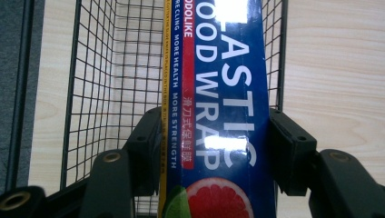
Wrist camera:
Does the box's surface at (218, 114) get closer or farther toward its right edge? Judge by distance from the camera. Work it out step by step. Normal (right, down, forward): [0.12, -0.22, -0.97]
Result: Farther
